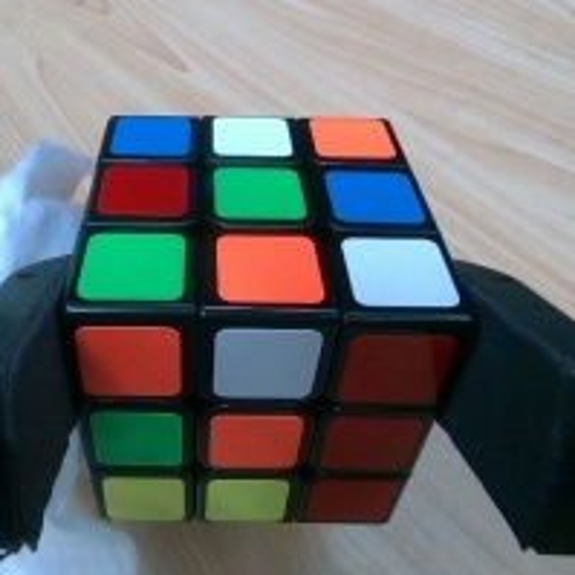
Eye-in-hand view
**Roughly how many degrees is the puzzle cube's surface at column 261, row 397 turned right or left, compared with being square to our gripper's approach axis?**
0 degrees.

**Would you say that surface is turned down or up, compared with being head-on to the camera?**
Down.

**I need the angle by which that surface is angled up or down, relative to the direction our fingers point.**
Down by 20 degrees.

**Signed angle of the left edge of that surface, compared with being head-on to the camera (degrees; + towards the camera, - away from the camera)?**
7

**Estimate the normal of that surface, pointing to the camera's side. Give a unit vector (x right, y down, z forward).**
(0.12, 0.63, -0.77)

